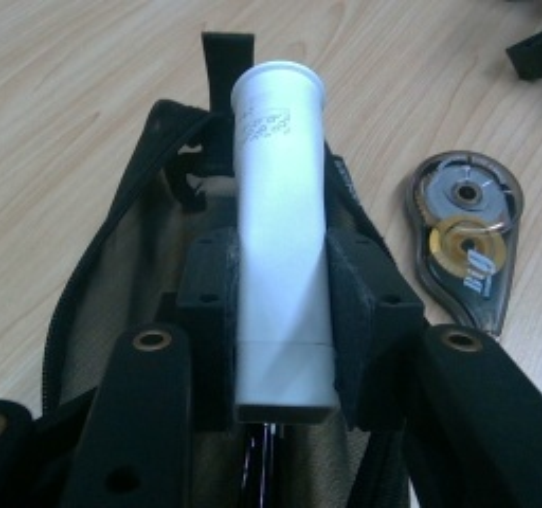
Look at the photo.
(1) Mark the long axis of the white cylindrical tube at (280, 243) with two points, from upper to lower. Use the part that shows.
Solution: (271, 62) and (289, 422)
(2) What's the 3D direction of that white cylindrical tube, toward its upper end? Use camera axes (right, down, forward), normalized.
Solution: (-0.04, -0.91, 0.42)
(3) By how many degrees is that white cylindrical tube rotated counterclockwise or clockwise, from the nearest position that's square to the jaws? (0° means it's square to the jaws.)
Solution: 0°.
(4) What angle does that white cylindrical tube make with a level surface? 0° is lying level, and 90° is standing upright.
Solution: 5°.
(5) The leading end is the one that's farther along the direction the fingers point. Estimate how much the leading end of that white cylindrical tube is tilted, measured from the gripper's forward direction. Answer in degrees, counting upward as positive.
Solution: 47
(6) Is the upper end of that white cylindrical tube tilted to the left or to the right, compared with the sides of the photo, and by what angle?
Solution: Left by 3°.
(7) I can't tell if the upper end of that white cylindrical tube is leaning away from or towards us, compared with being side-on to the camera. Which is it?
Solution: Away.
